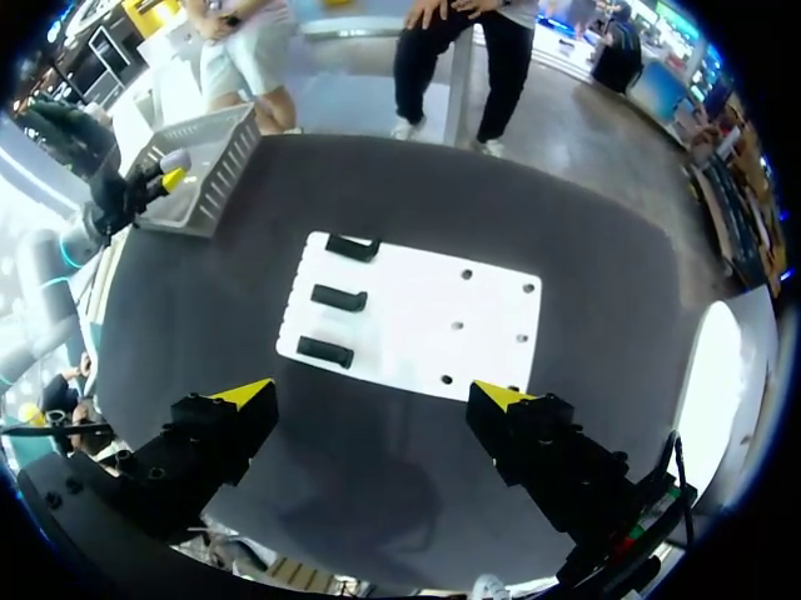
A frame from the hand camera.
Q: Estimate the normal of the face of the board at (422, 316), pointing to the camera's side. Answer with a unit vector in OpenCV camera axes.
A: [-0.03, -0.19, -0.98]
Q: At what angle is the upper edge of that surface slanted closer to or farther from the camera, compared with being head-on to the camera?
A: 7° farther.
